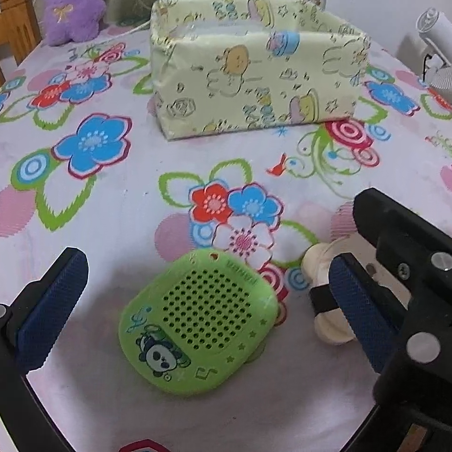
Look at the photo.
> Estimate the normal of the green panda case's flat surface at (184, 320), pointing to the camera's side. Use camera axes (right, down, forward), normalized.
[0.02, -0.55, -0.84]
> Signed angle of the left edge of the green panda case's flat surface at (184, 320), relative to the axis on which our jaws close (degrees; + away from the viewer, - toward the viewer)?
3
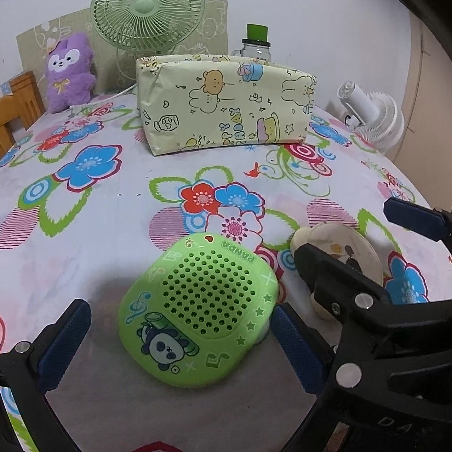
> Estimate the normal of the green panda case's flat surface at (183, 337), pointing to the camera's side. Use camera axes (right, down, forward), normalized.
[0.11, -0.66, -0.74]
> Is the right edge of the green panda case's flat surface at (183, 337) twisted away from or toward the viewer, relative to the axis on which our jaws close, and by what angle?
Toward by 4°.
